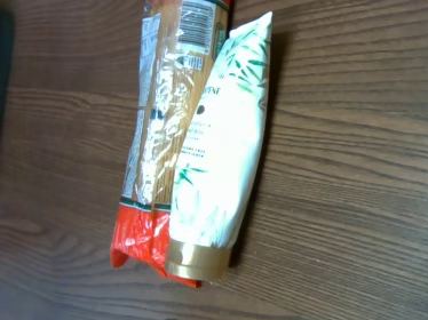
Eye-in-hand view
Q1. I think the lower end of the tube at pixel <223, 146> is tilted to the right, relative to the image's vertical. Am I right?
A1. no

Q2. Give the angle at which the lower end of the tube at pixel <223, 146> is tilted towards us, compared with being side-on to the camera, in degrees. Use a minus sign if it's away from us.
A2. 4

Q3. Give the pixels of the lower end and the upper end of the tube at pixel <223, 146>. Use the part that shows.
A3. <191, 279> and <257, 7>

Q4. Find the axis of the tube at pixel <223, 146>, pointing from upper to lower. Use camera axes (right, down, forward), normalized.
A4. [-0.24, 0.97, -0.02]

